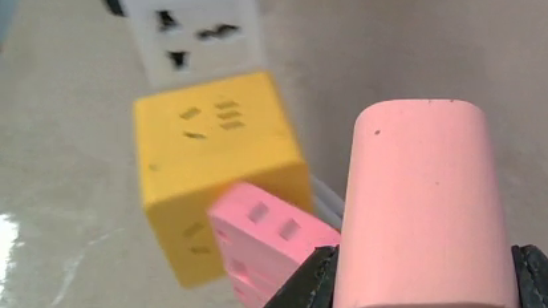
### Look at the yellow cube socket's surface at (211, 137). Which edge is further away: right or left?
left

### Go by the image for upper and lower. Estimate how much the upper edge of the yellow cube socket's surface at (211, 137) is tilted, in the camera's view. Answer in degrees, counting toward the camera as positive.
-46

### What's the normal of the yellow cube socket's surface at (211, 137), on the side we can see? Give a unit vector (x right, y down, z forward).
[-0.14, -0.68, -0.72]

